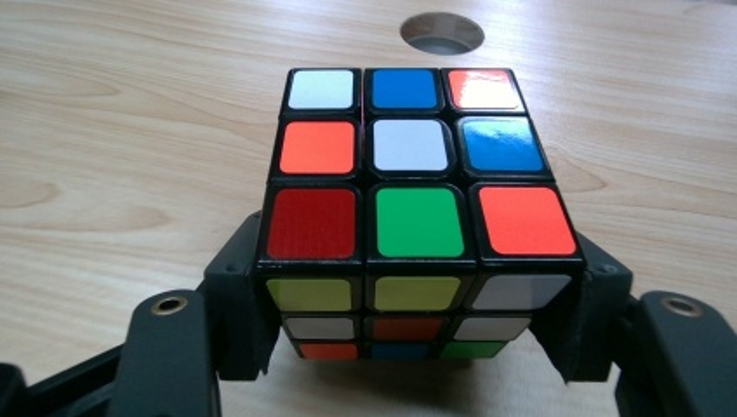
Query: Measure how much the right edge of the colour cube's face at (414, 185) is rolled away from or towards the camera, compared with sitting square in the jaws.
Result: 0 degrees
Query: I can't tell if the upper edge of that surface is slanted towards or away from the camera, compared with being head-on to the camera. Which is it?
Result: away from the camera
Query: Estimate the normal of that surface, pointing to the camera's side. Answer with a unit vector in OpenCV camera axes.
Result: (0.01, -0.55, -0.83)
